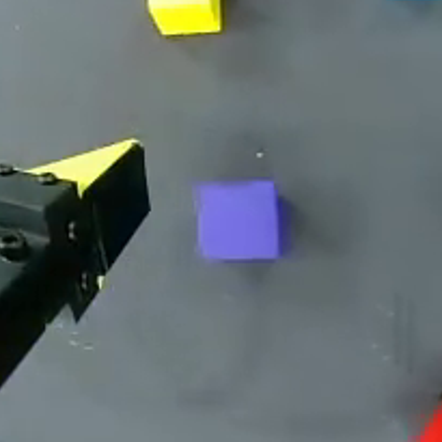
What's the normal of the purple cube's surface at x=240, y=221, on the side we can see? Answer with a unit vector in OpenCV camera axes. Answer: (-0.17, -0.06, -0.98)
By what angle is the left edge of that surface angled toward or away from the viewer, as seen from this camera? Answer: away by 8°
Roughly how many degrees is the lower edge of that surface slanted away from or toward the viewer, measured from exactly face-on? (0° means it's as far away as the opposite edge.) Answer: toward by 3°
